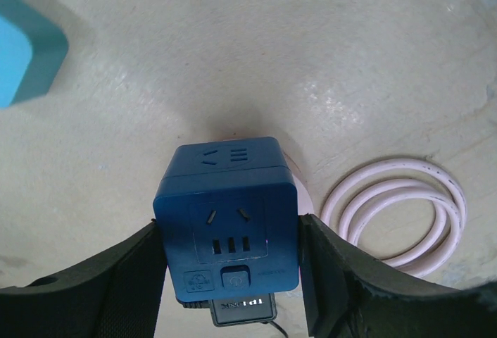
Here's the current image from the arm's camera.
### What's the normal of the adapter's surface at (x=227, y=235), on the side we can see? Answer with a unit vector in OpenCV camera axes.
(0.04, 0.36, -0.93)

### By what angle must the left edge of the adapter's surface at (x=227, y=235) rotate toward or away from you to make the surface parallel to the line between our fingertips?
turn it away from me by 3°

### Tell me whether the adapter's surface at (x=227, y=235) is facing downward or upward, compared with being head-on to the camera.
down

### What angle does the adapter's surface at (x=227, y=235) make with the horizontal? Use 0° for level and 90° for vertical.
7°

